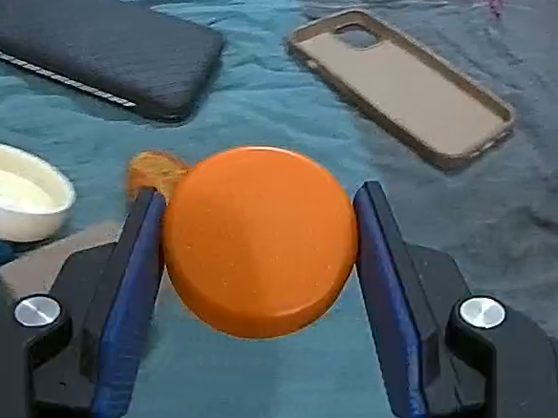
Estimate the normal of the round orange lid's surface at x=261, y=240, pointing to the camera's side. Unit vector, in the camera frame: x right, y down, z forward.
(0.08, -0.34, -0.94)

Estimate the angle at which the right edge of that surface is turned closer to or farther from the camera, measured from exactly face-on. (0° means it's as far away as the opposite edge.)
3 deg farther

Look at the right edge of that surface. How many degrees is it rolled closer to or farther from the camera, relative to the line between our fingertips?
2 deg farther

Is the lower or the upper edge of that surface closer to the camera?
lower

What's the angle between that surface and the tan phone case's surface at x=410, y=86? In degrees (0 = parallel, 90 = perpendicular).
22 deg

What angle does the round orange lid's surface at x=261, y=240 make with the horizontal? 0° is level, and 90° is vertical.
21 deg

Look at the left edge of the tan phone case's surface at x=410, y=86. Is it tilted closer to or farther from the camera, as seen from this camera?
closer

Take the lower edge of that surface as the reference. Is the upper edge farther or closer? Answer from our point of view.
farther

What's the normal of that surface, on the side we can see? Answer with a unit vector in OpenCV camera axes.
(0.11, -0.67, -0.73)

